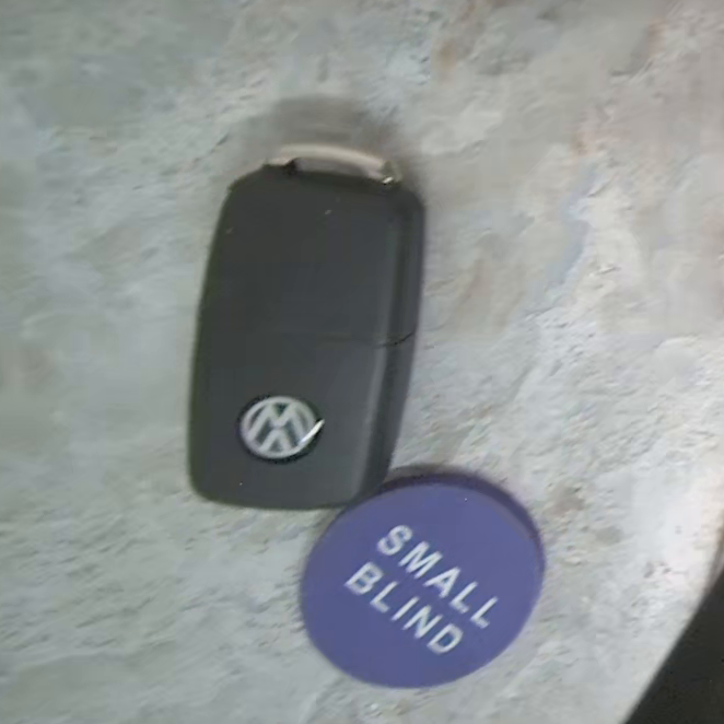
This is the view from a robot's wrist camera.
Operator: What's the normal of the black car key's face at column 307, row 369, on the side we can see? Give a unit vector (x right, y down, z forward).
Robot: (-0.38, 0.37, -0.84)
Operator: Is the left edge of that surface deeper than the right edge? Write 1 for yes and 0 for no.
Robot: 1
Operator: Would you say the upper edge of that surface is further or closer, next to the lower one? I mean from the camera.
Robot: closer
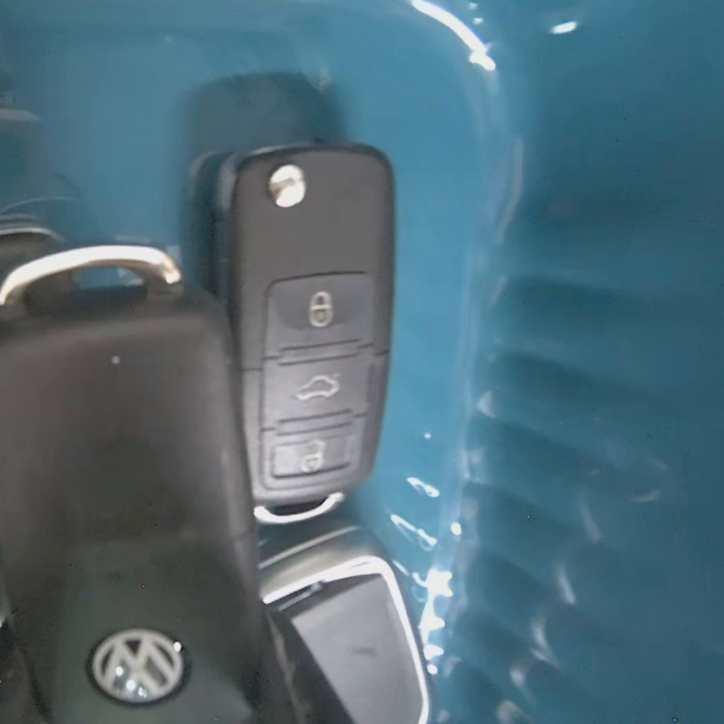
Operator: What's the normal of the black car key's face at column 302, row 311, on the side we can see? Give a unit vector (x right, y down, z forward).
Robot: (0.45, 0.35, -0.82)
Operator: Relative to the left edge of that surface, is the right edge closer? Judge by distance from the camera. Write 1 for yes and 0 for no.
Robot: 0
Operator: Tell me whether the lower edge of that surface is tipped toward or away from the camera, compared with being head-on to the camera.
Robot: away from the camera
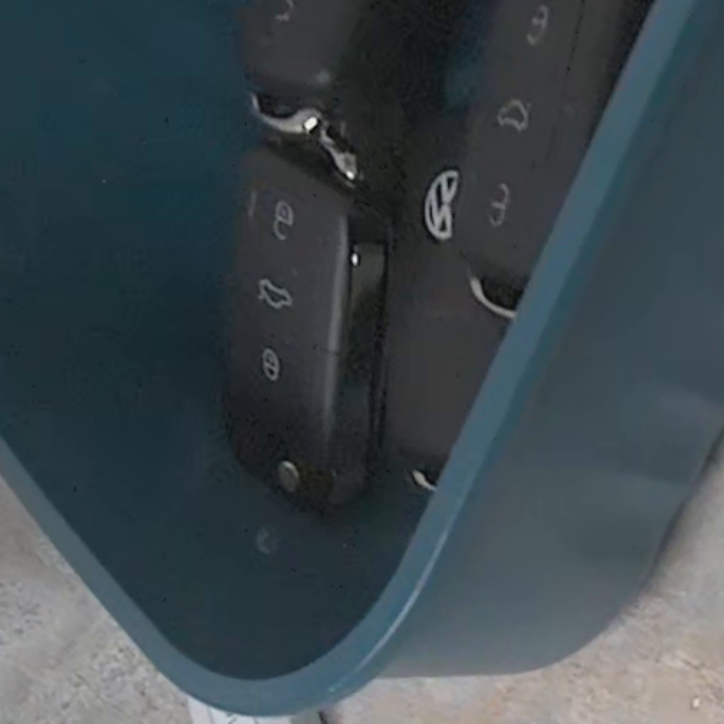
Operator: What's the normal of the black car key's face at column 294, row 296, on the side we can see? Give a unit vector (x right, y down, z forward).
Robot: (-0.70, -0.09, -0.71)
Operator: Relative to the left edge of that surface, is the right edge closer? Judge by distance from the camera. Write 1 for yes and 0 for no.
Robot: 1
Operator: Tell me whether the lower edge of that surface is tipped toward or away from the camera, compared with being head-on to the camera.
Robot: toward the camera
